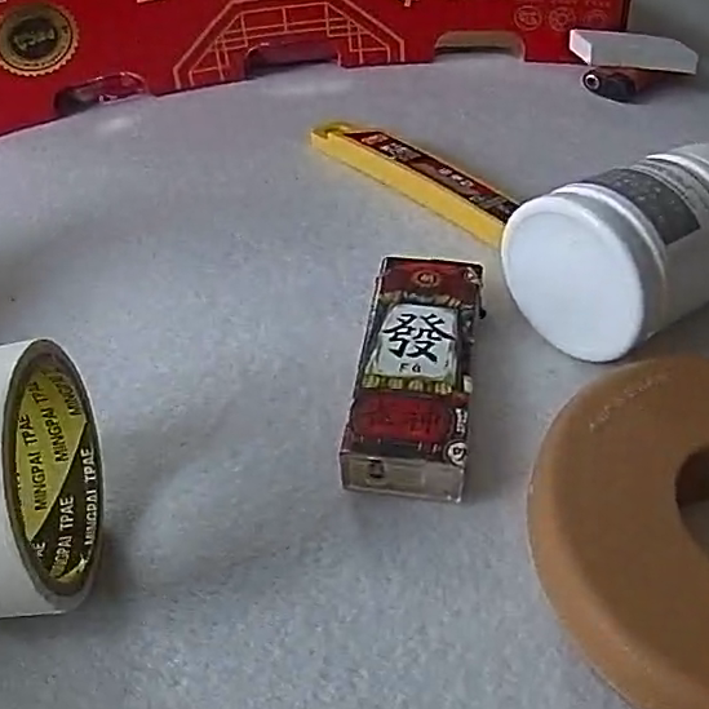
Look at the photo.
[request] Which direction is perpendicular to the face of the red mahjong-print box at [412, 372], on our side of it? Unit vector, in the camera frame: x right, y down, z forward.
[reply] [-0.03, -0.74, -0.67]
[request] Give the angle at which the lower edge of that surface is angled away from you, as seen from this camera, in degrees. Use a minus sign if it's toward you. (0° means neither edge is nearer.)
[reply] -46
